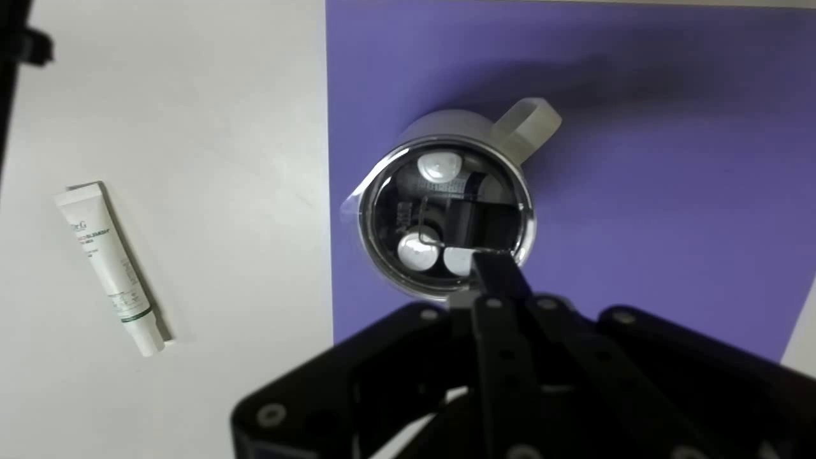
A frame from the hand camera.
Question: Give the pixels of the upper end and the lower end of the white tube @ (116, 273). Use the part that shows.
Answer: (74, 189) and (155, 352)

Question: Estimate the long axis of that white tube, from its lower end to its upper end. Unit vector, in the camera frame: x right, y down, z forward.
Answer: x=-0.27, y=-0.92, z=-0.28

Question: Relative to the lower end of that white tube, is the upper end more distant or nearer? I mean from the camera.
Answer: Nearer

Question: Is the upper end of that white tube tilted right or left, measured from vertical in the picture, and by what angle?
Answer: 27 deg left

